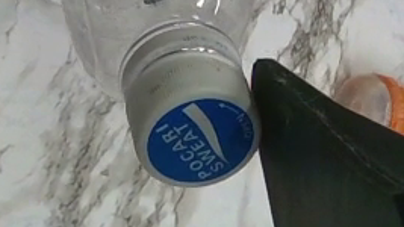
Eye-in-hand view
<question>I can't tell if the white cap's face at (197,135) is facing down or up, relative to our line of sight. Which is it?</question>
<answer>down</answer>
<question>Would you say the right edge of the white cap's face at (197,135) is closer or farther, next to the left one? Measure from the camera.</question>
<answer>farther</answer>
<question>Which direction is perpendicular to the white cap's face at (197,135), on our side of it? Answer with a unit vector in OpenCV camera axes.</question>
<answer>[0.16, 0.64, -0.75]</answer>
